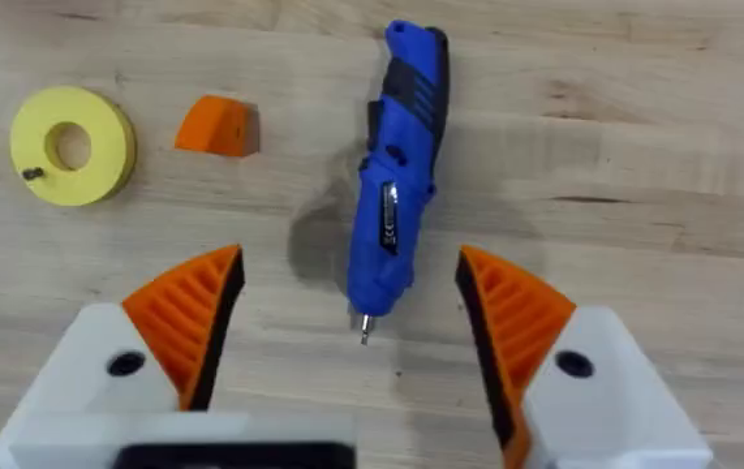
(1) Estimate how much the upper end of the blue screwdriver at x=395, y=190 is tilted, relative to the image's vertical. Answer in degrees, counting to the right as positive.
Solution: 11
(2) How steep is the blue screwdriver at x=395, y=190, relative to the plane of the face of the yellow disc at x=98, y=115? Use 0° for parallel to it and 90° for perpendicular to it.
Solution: 4 degrees
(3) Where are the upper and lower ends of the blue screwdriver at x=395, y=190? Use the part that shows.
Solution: x=428, y=24 and x=365, y=344
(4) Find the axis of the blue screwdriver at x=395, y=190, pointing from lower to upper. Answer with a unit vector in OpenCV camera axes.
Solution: x=0.19, y=-0.98, z=-0.07
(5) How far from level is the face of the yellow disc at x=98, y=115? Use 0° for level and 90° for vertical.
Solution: 1 degree
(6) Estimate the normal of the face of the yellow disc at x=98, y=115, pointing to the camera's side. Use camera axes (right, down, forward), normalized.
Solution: x=0.03, y=0.14, z=-0.99
